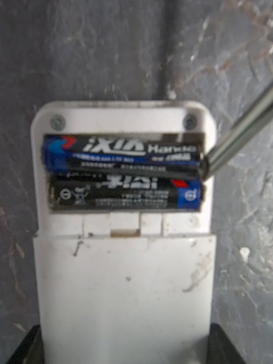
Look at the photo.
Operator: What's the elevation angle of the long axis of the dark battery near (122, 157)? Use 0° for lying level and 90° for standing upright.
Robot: 8 degrees
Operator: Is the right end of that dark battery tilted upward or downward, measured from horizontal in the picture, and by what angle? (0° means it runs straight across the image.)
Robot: 4 degrees downward
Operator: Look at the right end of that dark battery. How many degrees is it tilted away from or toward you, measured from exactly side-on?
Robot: 1 degree away from me
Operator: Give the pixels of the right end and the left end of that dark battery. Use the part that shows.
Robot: (201, 162) and (42, 151)
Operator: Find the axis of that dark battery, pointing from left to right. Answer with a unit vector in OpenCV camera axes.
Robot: (1.00, 0.06, 0.07)
